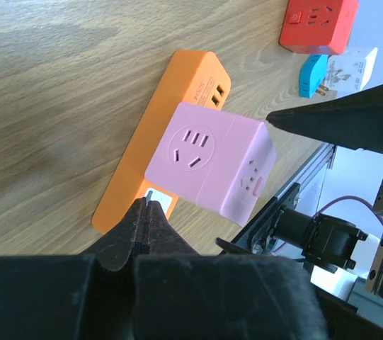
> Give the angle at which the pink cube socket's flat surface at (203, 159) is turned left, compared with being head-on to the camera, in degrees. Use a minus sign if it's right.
20
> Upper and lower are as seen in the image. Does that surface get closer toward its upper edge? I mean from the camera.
no
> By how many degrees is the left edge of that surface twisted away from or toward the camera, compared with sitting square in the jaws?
away by 27°
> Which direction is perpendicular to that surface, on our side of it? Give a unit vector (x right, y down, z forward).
[-0.36, -0.31, -0.88]
